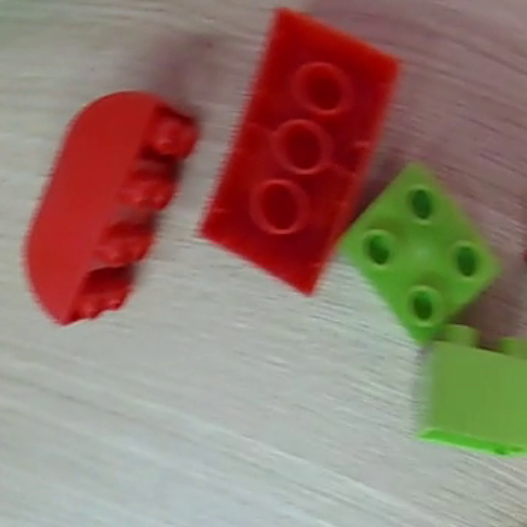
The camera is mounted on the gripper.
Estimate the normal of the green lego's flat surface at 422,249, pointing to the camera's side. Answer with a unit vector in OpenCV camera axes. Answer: x=-0.14, y=0.04, z=-0.99
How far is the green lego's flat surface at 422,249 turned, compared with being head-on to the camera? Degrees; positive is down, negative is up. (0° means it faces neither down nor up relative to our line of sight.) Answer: 0
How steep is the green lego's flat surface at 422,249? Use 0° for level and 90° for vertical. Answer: 1°
